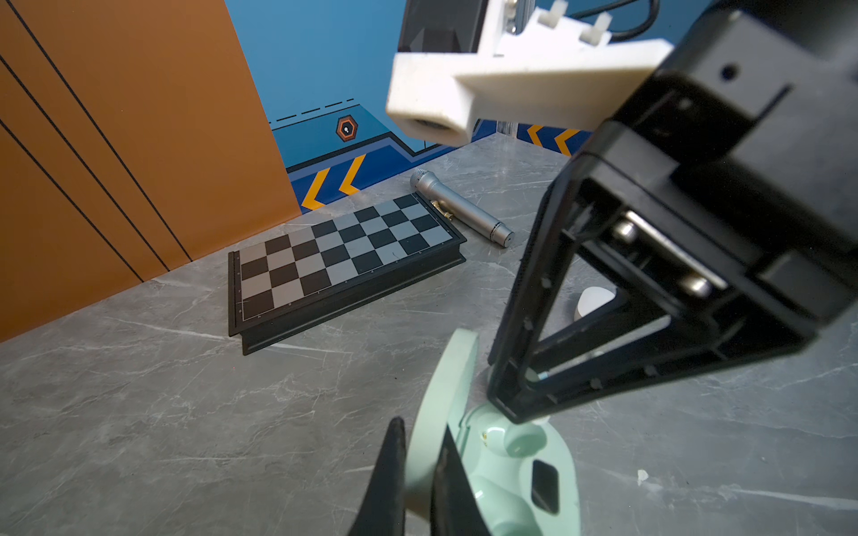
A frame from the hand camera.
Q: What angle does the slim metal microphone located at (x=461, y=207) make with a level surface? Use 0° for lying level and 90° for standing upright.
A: 5 deg.
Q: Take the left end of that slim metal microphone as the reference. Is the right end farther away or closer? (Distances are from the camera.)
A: Closer.
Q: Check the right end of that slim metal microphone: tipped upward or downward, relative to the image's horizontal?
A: Downward.
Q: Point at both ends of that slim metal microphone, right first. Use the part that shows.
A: (x=510, y=242) and (x=412, y=173)
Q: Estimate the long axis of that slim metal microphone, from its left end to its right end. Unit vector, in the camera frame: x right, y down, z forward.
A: x=0.64, y=0.56, z=-0.53
